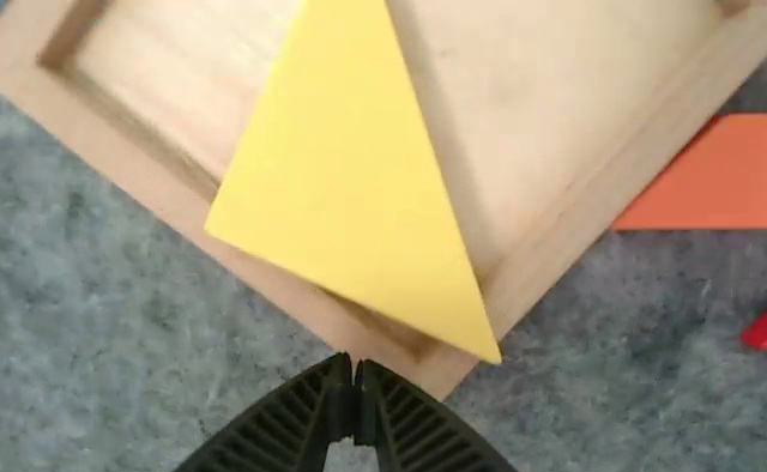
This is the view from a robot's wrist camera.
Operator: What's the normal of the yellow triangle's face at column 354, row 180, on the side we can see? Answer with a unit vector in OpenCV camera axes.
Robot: [0.03, 0.06, -1.00]
